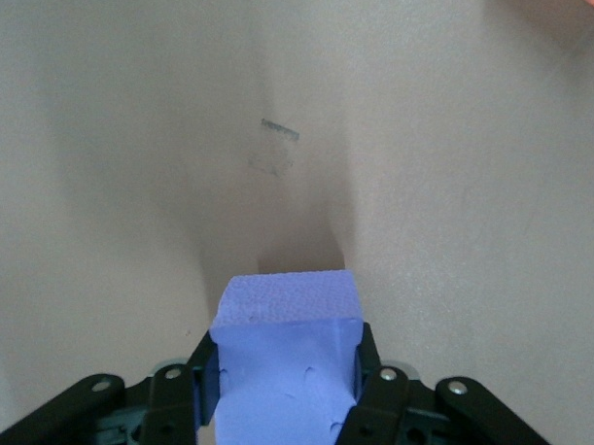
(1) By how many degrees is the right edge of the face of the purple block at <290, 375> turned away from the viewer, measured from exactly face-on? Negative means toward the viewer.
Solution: -3
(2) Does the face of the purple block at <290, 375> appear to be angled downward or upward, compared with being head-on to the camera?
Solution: down
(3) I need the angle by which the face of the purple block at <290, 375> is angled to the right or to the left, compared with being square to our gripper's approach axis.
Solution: right by 1°
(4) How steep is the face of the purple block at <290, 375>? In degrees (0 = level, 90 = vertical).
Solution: 4°
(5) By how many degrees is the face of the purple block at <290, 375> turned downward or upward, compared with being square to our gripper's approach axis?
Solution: down by 1°
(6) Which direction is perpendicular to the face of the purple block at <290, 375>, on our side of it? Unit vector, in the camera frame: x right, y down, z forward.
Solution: (-0.03, 0.13, -0.99)
